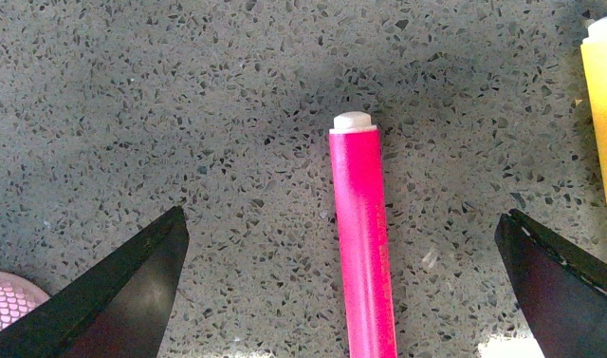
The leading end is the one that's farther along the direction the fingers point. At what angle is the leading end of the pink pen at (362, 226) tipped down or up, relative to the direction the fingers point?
64 deg up.

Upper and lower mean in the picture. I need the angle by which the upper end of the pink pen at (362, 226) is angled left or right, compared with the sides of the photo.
5 deg left.

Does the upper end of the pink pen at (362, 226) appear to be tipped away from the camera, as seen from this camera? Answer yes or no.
No.

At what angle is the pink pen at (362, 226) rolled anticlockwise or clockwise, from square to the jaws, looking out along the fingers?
7 deg anticlockwise.

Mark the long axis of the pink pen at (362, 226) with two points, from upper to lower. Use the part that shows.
(352, 112) and (373, 357)

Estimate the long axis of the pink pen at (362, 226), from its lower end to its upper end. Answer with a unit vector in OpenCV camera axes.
[-0.09, -0.98, -0.18]

